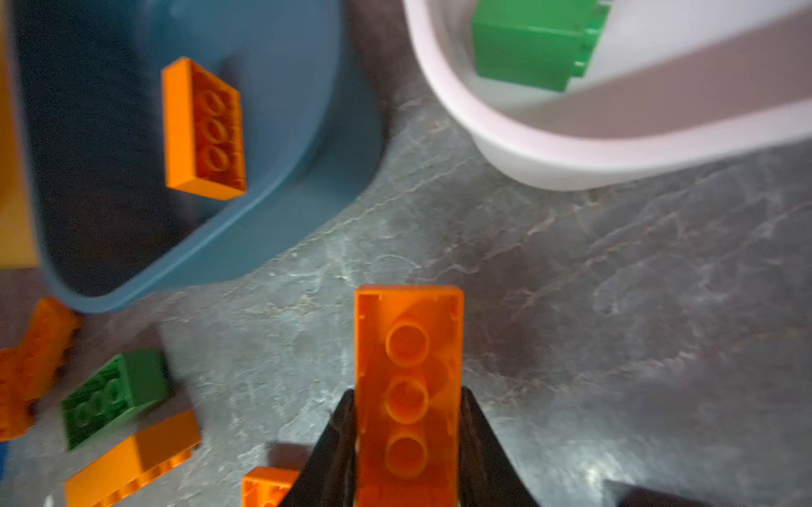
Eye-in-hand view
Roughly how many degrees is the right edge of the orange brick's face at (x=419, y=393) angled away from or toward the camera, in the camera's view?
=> 2° away
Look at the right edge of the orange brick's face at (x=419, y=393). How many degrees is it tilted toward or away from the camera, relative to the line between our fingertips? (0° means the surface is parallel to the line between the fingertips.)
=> 2° toward
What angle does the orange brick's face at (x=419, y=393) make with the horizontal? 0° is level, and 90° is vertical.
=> 17°
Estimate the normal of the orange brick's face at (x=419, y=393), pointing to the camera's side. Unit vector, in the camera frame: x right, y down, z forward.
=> (-0.01, -0.01, -1.00)
